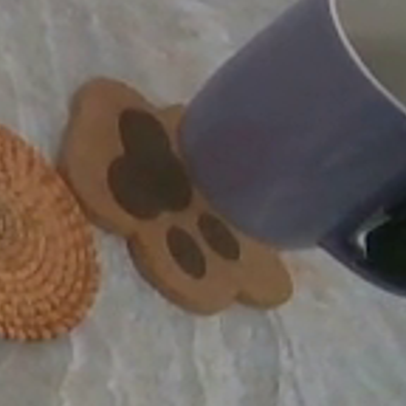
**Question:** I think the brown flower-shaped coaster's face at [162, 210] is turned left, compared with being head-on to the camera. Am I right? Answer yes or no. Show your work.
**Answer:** Normal (right, down, forward): x=0.68, y=-0.48, z=-0.56
Result: no

